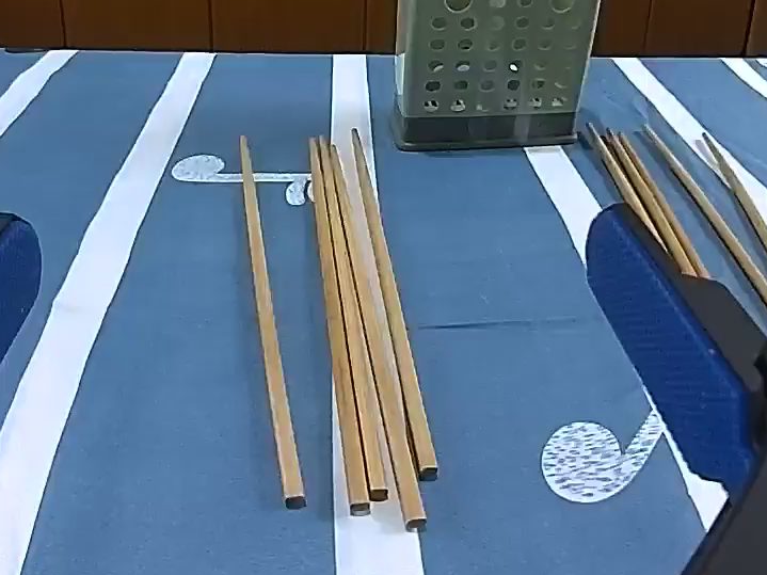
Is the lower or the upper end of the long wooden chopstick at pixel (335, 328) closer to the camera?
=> The lower end
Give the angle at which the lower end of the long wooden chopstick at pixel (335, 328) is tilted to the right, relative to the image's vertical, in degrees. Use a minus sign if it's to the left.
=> 7
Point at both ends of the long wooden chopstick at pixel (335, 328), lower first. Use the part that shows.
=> (360, 514) and (311, 138)
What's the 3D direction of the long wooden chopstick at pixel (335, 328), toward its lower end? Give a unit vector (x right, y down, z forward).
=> x=0.15, y=0.67, z=-0.73
